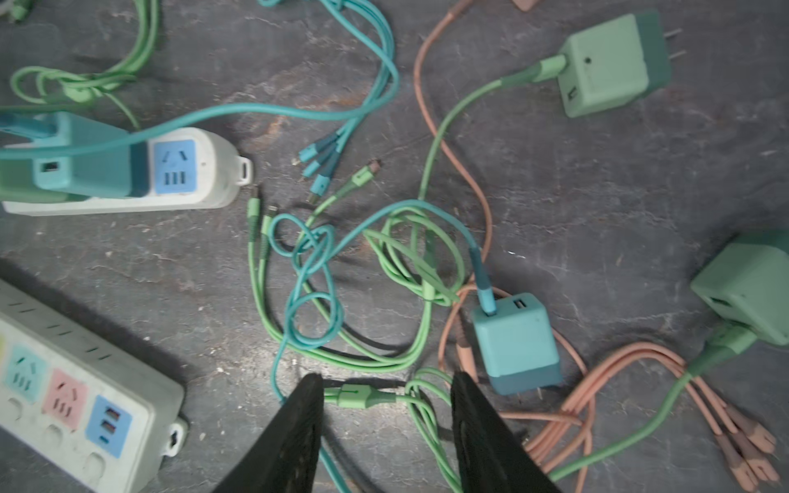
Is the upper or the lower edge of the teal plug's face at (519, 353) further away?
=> Lower.
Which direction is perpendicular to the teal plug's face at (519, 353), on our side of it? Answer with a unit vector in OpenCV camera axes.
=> [-0.12, 0.18, -0.98]
